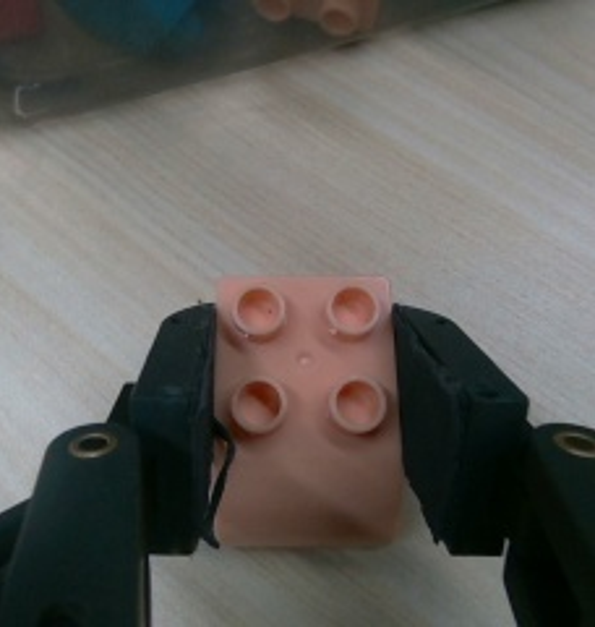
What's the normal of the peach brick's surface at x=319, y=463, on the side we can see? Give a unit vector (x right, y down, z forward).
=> (0.08, -0.25, -0.97)
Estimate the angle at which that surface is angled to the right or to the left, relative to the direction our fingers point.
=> 0 deg
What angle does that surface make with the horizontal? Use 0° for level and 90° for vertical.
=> 6 deg
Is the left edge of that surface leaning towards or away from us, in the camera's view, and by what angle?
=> towards by 7 deg
